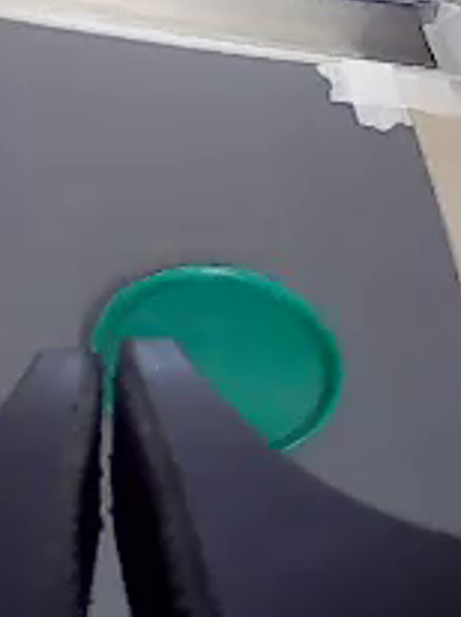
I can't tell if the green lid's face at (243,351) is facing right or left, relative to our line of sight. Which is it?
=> Right
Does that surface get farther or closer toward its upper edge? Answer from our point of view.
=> Farther
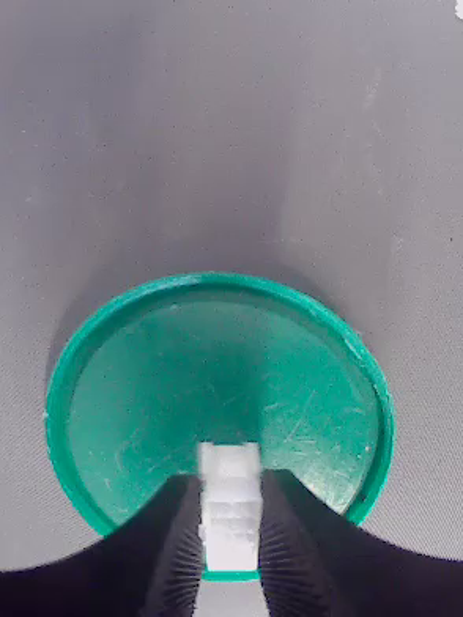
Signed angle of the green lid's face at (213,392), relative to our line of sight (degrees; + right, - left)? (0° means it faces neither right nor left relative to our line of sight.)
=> -3
